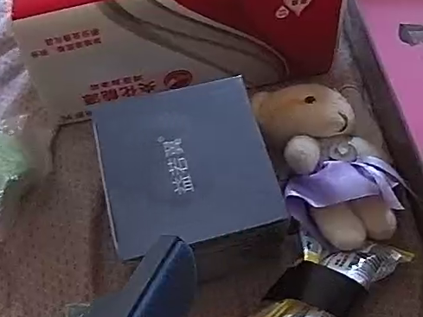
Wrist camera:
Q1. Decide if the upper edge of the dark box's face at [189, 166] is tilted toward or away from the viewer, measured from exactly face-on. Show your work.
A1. Normal (right, down, forward): [-0.02, -0.42, -0.91]
Result: Away.

